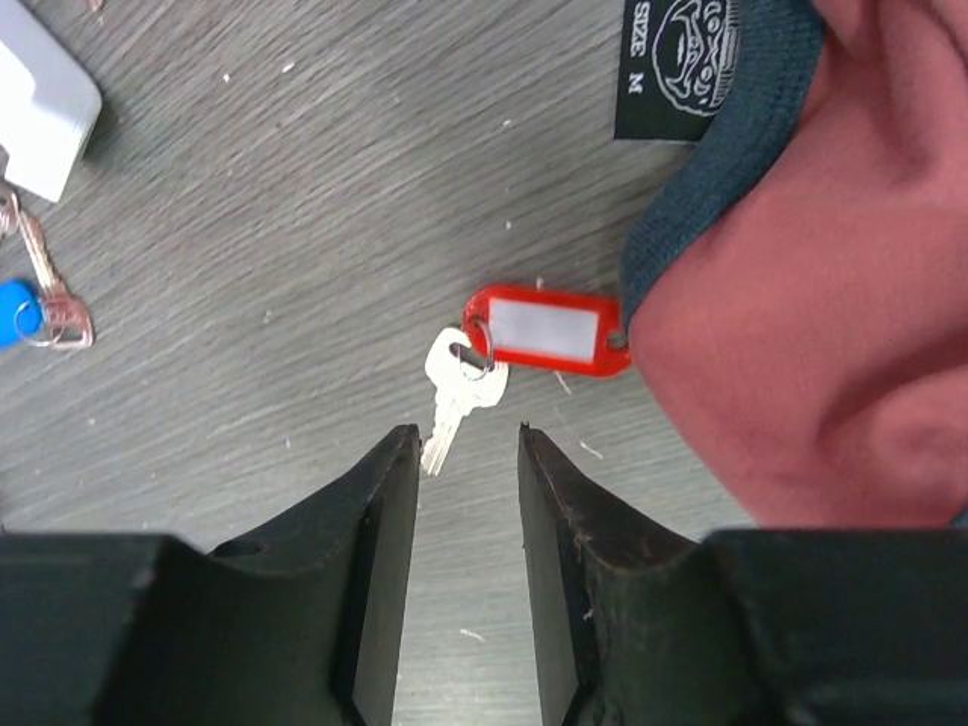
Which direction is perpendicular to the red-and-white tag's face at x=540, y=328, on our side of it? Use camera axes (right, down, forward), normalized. [-0.32, 0.35, -0.88]
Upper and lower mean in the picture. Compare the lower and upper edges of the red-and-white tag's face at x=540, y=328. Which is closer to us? Upper.
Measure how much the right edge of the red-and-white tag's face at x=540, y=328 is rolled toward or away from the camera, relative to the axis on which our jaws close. 19 degrees toward.
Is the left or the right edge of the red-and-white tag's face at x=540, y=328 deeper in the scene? Left.
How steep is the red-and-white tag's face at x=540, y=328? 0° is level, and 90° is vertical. 1 degree.
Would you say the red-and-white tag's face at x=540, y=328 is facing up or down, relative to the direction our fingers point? Up.
